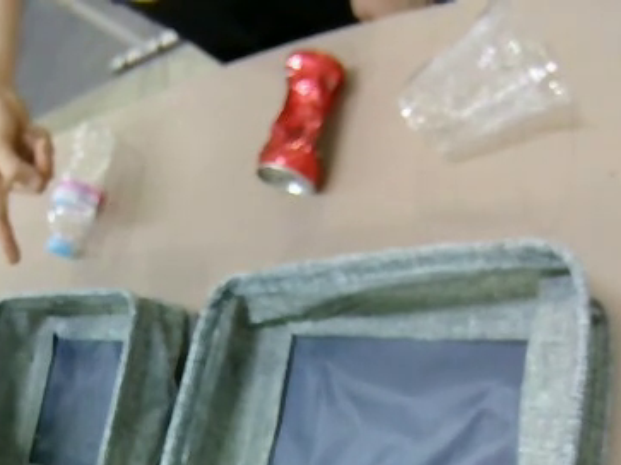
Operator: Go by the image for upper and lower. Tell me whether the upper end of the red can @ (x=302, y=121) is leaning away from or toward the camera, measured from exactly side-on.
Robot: away
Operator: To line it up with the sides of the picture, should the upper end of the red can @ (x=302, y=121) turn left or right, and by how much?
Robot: turn it 15° left
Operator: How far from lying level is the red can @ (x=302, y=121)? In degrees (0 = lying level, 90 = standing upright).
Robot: 0°
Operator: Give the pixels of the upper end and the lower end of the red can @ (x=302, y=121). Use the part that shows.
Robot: (x=320, y=52) and (x=283, y=190)
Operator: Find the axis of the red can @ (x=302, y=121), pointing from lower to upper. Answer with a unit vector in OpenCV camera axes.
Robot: (0.27, -0.93, 0.26)
